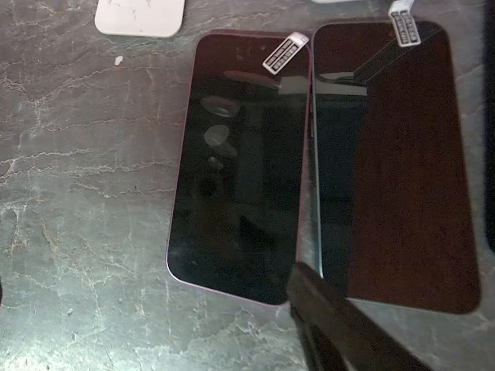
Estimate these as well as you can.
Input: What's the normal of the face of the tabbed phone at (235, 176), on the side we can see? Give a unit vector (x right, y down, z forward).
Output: x=0.12, y=-0.02, z=-0.99
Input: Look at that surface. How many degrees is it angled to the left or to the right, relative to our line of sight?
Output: 5° to the right.
